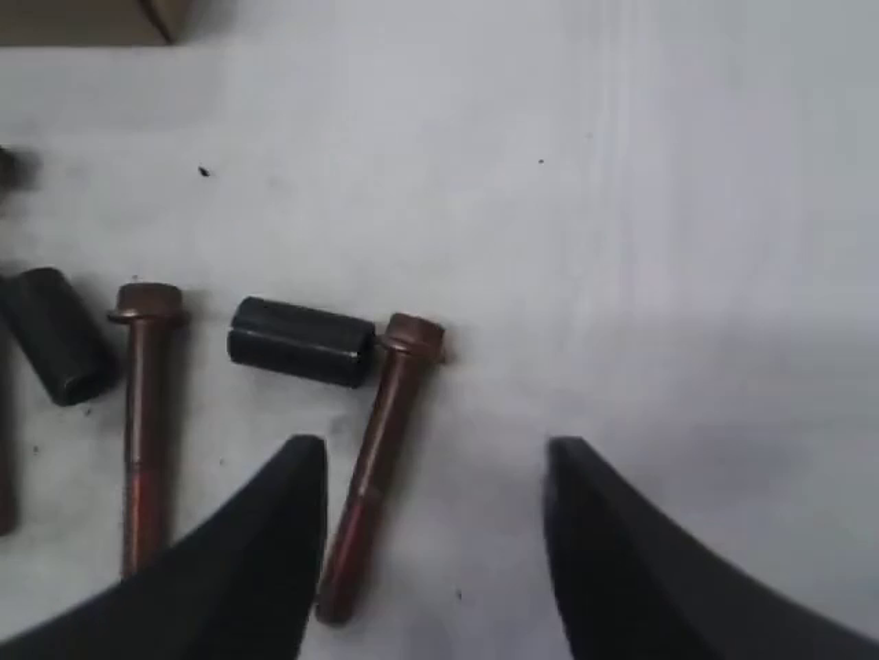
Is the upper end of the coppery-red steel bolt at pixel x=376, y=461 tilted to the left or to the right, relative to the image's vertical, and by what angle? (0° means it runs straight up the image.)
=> 16° right.
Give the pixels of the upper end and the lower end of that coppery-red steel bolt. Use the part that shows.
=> x=418, y=317 and x=329, y=624
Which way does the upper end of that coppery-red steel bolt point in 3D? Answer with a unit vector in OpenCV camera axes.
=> [0.27, -0.96, 0.11]
